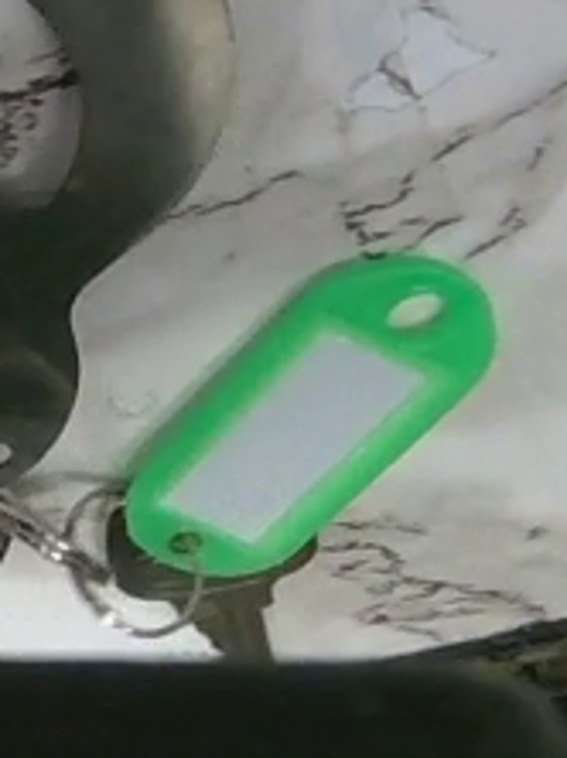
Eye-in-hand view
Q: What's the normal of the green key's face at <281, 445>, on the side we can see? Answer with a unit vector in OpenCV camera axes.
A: [0.13, 0.68, -0.72]
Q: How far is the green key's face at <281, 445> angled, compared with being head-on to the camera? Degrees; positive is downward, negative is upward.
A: 46
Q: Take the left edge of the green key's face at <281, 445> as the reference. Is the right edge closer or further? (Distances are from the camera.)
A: further
